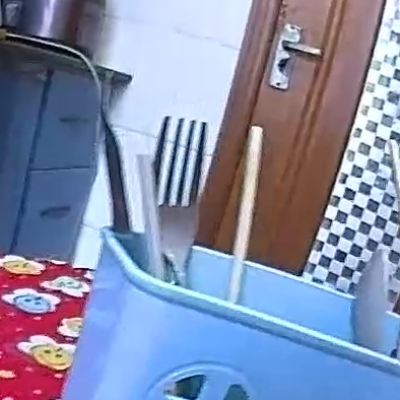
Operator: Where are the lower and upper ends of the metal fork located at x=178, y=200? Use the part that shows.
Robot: x=172, y=283 and x=181, y=118
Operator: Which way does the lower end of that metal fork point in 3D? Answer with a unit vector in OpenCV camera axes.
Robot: [-0.09, 0.99, -0.03]
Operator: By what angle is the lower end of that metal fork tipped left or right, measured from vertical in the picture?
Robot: 3° left
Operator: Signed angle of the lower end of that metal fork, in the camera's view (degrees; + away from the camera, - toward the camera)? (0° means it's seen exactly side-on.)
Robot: -2
